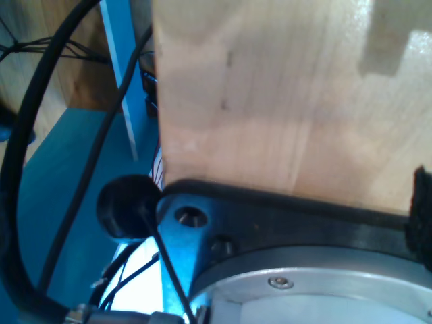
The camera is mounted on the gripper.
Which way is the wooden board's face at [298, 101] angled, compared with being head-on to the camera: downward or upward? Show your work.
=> Normal (right, down, forward): [-0.17, 0.68, -0.71]
Result: Downward
